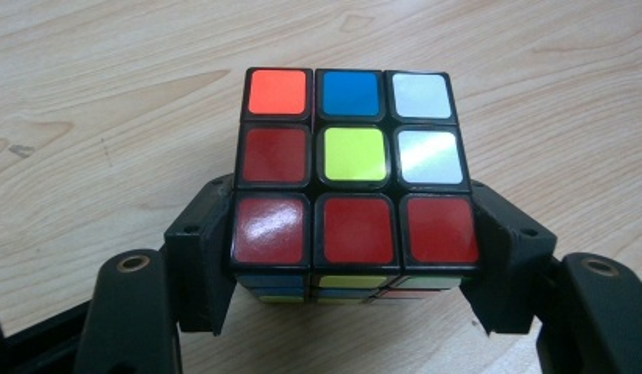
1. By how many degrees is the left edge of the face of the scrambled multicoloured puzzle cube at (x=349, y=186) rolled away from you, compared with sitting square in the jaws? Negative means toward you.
-1
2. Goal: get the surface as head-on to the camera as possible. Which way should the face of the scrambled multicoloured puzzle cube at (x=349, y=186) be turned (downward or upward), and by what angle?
Turn it 23° down
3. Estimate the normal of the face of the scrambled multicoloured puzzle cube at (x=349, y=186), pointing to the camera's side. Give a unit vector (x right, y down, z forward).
[0.04, -0.39, -0.92]
